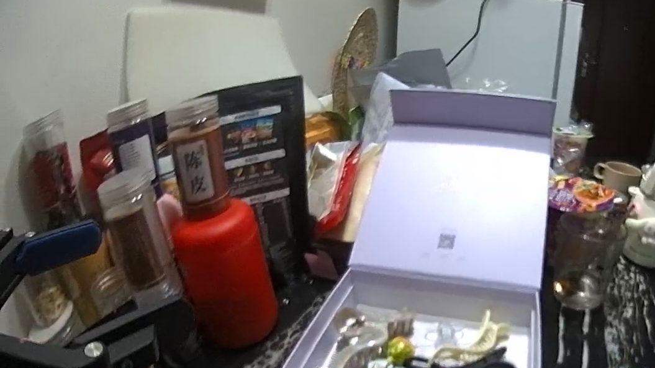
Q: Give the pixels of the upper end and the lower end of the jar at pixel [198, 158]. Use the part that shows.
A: [190, 99] and [210, 217]
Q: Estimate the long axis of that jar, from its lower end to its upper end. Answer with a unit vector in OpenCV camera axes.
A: (-0.11, -0.94, -0.32)
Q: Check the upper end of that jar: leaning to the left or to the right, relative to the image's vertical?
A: To the left
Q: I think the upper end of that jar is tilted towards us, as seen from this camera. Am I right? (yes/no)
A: Yes
